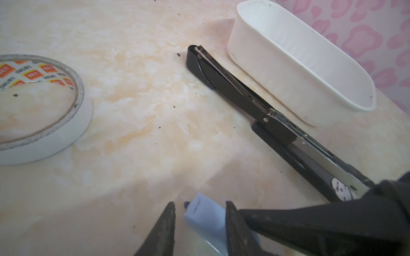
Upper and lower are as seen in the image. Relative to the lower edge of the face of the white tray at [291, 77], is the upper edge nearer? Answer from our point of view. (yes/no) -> Yes.
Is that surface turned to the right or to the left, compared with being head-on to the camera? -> Left.
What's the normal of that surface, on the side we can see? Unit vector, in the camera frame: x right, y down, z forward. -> (-0.65, 0.63, -0.41)
